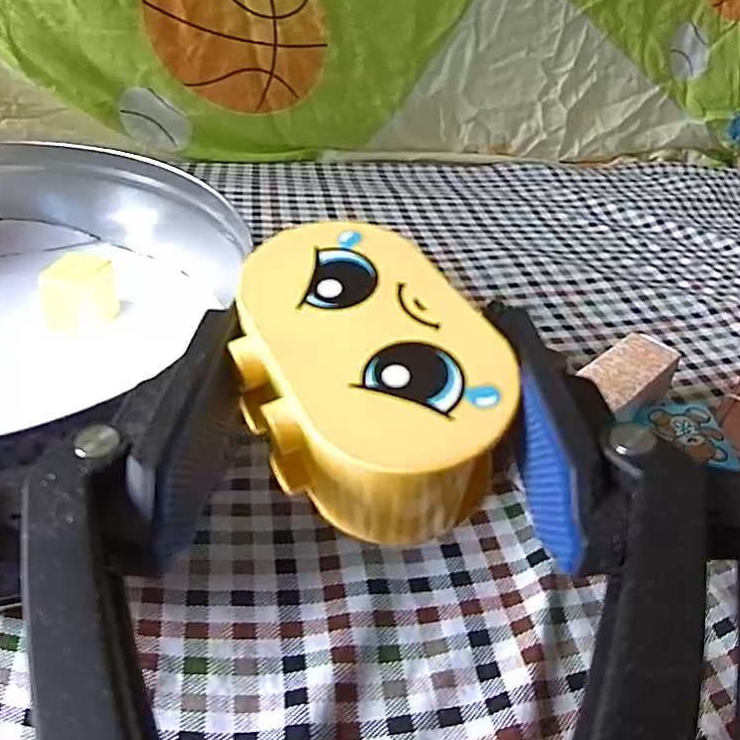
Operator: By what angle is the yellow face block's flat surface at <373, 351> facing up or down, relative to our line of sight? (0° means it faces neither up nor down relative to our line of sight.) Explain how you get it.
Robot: Normal (right, down, forward): (0.02, -0.60, -0.80)
Result: 38° up
